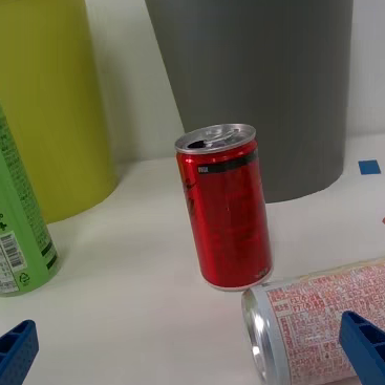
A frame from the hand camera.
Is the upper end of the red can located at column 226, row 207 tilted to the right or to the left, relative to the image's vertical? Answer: left
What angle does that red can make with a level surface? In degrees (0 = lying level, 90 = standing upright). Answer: 89 degrees
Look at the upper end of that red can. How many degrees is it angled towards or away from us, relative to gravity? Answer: 1 degree away
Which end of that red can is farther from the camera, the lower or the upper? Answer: lower
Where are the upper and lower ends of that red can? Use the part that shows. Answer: column 211, row 126 and column 241, row 288
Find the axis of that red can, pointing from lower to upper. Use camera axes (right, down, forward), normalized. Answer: x=-0.20, y=-0.90, z=-0.38
